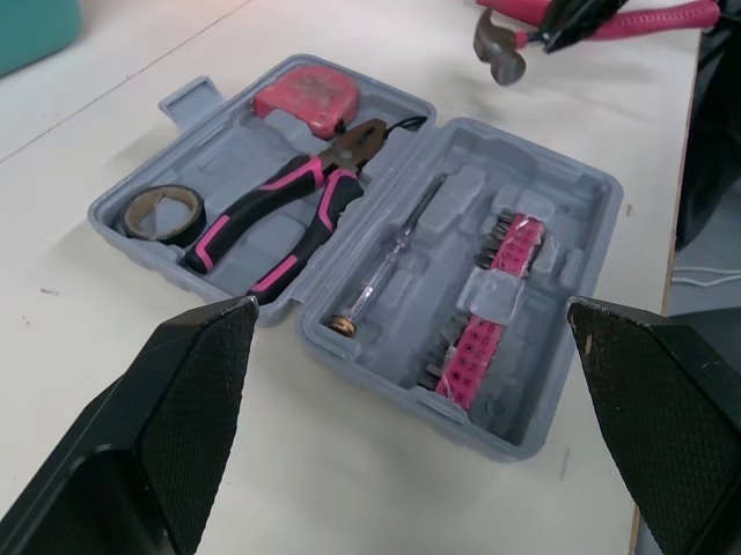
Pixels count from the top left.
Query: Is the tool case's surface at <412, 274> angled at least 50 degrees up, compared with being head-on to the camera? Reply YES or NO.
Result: NO
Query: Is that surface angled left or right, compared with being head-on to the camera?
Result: right
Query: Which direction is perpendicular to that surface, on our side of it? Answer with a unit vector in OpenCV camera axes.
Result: x=0.14, y=-0.53, z=-0.84
